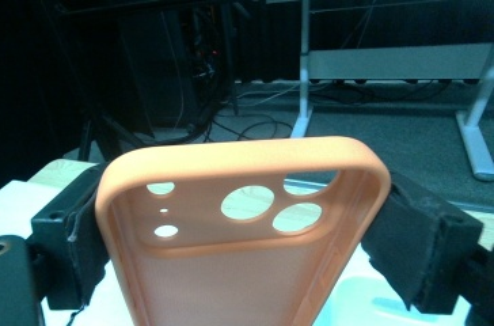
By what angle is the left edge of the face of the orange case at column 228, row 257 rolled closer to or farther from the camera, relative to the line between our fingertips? Closer to the camera by 4°.
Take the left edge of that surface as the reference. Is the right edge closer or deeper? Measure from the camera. Deeper.
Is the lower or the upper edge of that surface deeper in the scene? The lower edge.
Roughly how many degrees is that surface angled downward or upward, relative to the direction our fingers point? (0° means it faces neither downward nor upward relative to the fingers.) Downward by 15°.
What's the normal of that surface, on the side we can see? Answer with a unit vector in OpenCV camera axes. [0.18, 0.54, -0.82]
